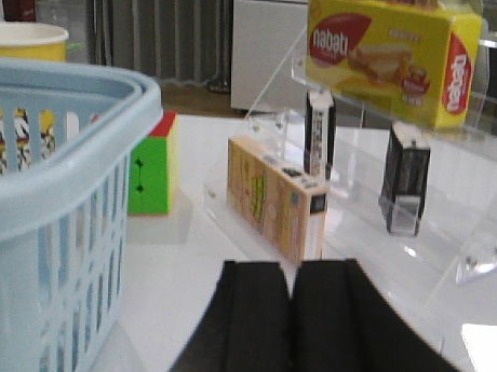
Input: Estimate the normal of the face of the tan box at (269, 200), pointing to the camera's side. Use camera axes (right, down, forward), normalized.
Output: x=-0.88, y=0.14, z=-0.46
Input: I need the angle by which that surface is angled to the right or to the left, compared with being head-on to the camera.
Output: left by 60 degrees
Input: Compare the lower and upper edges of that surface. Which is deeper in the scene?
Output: lower
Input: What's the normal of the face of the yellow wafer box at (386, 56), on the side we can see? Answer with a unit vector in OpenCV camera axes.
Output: x=-0.87, y=0.19, z=-0.45
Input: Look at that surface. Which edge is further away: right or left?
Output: left
